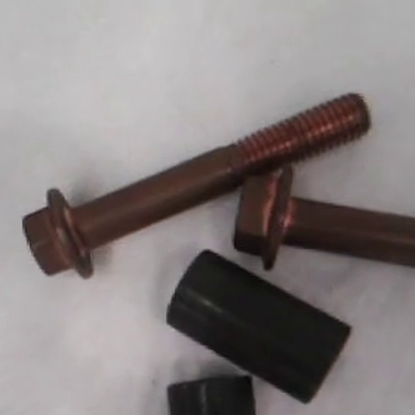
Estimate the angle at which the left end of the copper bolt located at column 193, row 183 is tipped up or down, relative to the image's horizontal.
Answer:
23 degrees down.
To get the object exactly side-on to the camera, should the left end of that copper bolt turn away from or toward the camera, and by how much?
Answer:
Turn it 3 degrees away from the camera.
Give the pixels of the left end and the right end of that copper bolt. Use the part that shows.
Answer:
column 32, row 252 and column 367, row 108
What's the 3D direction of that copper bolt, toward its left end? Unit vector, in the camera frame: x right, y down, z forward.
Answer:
x=-0.92, y=0.38, z=-0.06
